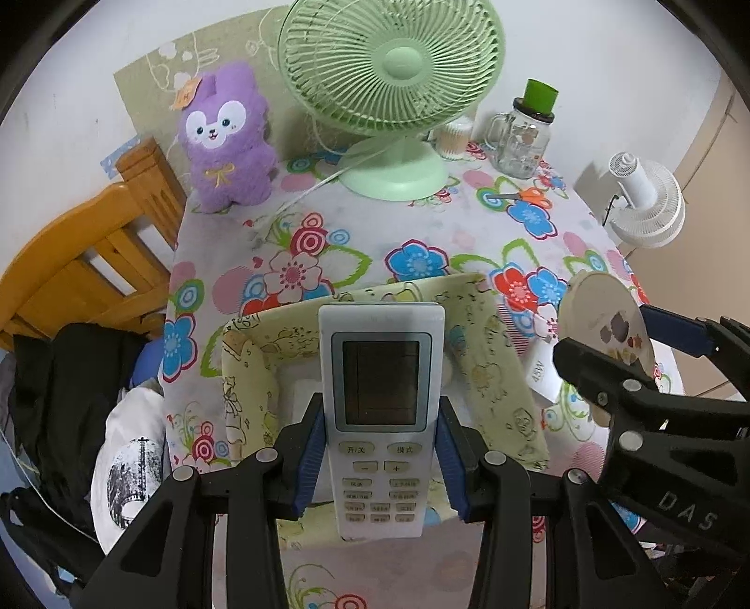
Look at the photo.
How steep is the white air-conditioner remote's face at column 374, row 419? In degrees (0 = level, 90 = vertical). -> 36 deg
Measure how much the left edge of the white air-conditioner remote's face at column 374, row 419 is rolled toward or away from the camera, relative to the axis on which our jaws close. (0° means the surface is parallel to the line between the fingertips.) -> away by 2 deg
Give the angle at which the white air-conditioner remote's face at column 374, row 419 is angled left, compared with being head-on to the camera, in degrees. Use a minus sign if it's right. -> 2
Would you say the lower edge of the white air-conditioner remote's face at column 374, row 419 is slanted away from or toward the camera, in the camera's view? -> away
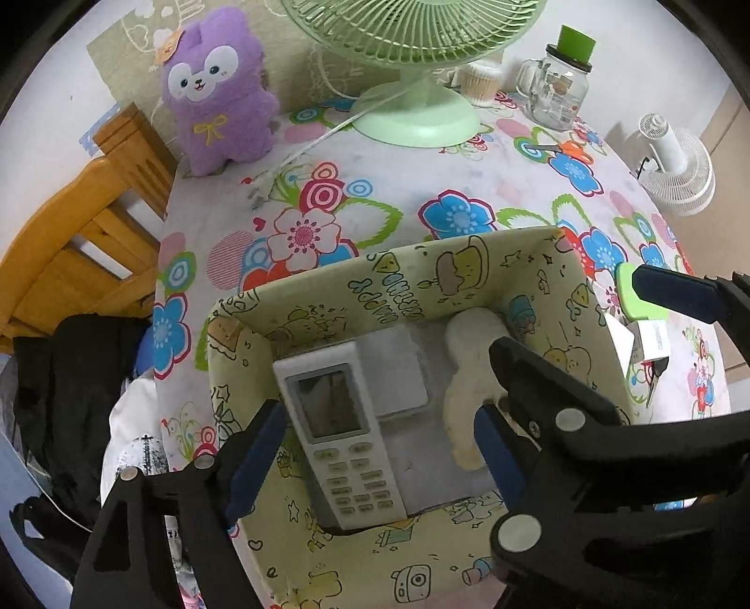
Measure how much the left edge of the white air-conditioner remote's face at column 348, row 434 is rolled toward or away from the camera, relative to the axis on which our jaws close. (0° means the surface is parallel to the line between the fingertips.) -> toward by 1 deg
